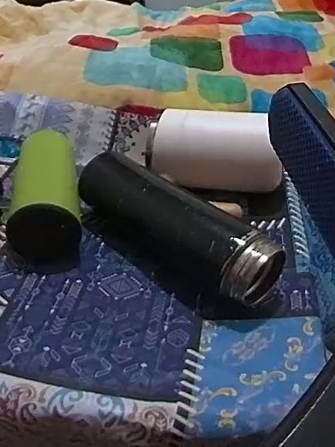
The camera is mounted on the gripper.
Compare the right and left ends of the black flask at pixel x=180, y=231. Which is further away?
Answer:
The left end.
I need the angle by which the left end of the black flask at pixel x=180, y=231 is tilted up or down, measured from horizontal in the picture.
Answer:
Up by 35 degrees.
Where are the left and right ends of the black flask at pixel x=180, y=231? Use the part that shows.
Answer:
x=87, y=162 and x=276, y=293
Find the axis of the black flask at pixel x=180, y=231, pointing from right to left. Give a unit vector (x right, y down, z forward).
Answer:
x=-0.67, y=-0.51, z=0.53
